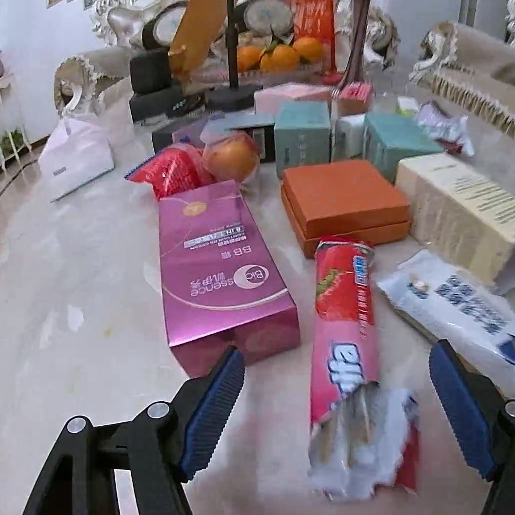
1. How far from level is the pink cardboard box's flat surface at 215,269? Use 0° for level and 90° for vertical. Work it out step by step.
Normal (right, down, forward): (-0.11, -0.73, -0.67)
Up: (-0.13, -0.72, -0.68)
Result: 1 degree
